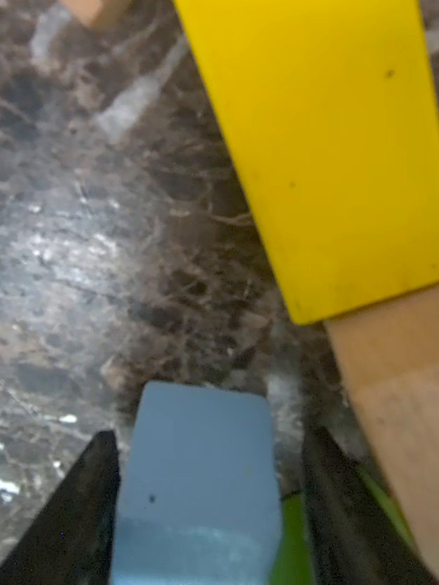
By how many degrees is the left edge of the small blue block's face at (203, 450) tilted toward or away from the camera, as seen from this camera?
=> Toward by 8°.
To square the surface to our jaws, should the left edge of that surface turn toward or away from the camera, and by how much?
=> Turn it away from the camera by 7°.
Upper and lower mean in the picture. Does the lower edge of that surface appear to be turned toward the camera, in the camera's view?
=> Yes.
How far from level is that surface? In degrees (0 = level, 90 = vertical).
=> 78°.
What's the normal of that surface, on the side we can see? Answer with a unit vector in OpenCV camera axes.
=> (0.14, -0.69, -0.71)
